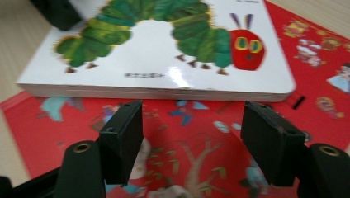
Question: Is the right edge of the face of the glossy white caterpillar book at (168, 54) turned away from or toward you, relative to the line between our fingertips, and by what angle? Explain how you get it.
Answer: Normal (right, down, forward): (0.01, -0.51, -0.86)
Line between the fingertips: (1.00, 0.01, 0.01)
Result: 0 degrees

